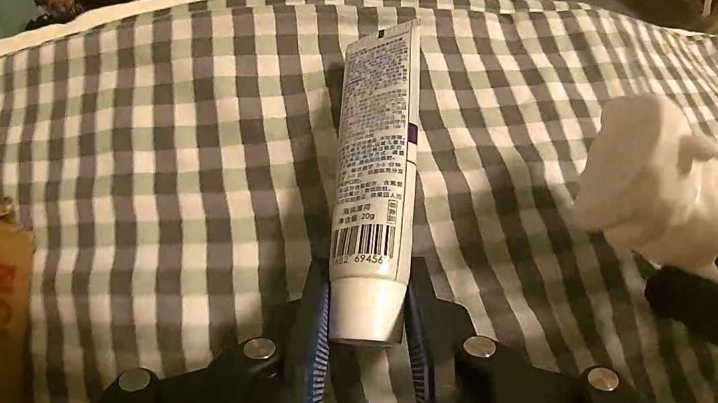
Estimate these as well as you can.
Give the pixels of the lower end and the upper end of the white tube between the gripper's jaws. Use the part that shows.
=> [362, 343] and [383, 18]
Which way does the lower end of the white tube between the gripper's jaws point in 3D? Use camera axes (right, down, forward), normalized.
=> [-0.07, 0.92, -0.39]
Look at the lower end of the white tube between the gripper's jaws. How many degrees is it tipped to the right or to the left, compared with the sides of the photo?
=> Left by 4 degrees
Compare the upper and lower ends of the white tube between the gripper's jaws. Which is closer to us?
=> Lower
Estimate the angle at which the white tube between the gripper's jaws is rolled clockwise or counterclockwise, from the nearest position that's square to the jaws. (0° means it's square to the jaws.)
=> CW by 5 degrees
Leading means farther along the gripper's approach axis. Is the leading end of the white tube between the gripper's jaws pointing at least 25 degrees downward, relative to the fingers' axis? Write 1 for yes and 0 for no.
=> 0
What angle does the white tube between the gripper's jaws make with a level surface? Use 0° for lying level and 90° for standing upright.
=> 0 degrees
